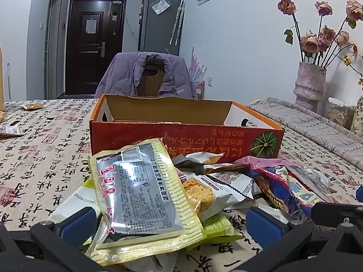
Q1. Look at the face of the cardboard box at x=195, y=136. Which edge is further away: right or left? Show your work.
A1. Normal (right, down, forward): (0.23, 0.39, -0.89)
Result: Right

